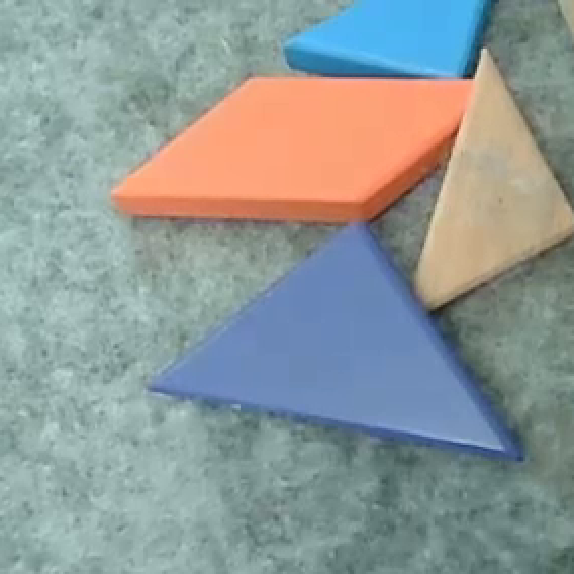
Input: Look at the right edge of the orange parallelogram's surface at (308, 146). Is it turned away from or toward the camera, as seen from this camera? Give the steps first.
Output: Normal (right, down, forward): [-0.25, -0.42, -0.87]
Result: Toward the camera.
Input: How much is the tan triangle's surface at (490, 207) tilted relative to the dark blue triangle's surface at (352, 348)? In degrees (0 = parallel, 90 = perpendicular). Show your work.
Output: Normal (right, down, forward): [-0.14, -0.19, -0.97]
Other normal: [-0.32, -0.22, -0.92]
Result: 11°.
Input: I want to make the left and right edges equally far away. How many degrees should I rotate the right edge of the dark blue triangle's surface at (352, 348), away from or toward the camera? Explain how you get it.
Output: Normal (right, down, forward): [-0.32, -0.22, -0.92]
Result: Turn it away from the camera by 15°.
